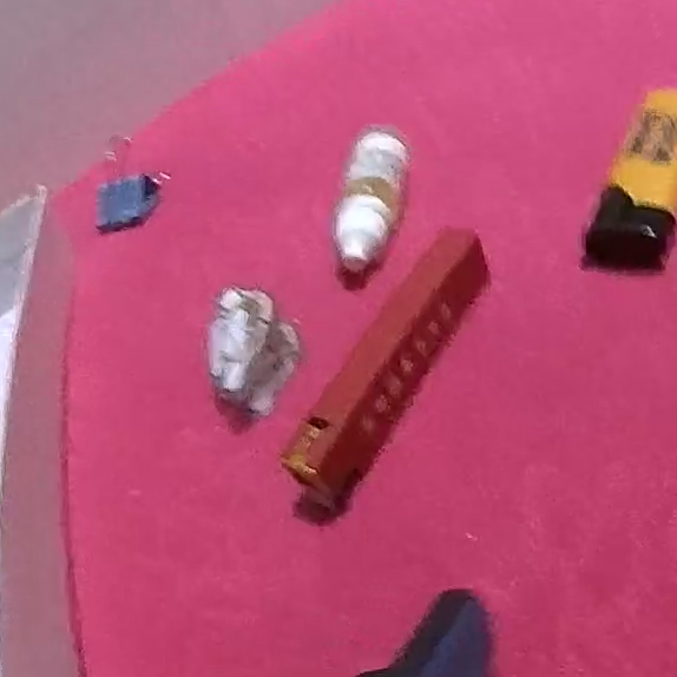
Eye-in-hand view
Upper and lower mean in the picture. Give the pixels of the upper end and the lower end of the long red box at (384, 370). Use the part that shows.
(477, 235) and (299, 511)

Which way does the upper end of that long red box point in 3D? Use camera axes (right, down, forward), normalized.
[0.54, -0.73, 0.42]

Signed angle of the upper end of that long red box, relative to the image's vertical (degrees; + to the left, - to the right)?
-33

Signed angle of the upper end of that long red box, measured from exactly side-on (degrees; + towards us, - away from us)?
-26

